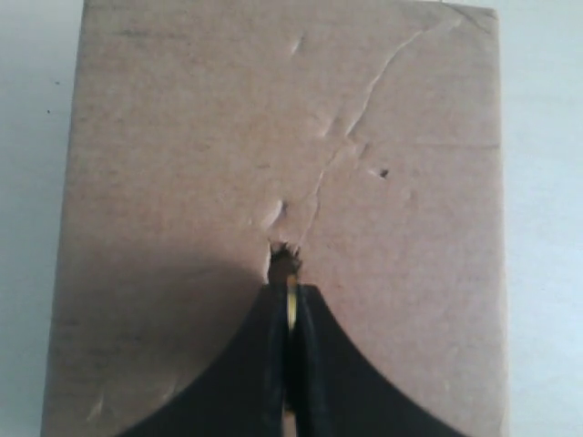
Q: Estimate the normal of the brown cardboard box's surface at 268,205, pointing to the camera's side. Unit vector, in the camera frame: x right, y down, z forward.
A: [0.06, -0.07, -1.00]
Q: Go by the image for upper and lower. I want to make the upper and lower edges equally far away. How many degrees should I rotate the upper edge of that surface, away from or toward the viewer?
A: Turn it 6 degrees toward the viewer.
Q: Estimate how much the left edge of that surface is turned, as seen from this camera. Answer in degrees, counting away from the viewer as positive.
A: 0
